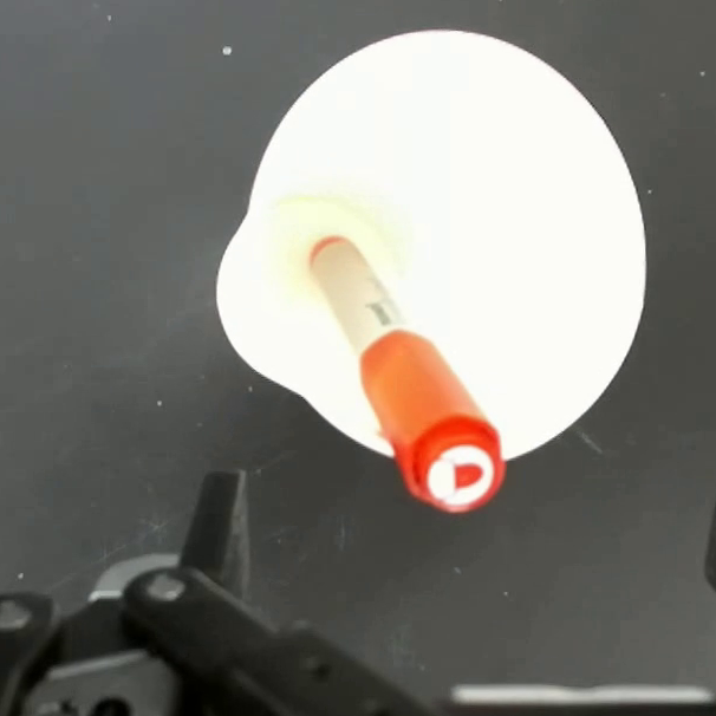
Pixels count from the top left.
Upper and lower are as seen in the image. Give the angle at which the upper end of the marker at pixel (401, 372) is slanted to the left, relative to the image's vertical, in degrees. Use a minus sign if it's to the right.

30

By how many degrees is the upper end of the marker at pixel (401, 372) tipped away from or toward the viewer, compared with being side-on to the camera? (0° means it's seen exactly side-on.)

60 deg away from the viewer.

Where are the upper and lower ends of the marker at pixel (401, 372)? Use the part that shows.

(325, 238) and (478, 506)

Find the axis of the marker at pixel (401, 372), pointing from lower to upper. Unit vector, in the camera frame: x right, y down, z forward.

x=-0.22, y=-0.45, z=0.86

